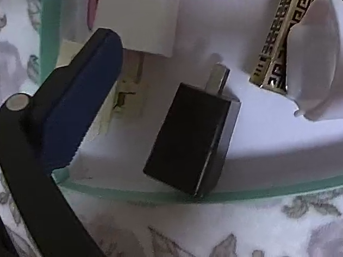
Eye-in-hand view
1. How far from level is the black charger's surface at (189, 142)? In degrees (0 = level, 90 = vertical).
5°
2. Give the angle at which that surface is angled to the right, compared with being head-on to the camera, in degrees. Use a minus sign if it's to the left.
-15
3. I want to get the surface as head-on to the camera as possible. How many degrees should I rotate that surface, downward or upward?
turn it up by 2°
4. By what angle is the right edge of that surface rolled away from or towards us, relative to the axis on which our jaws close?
towards by 4°
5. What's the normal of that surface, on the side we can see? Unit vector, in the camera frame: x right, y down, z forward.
[-0.31, -0.01, -0.95]
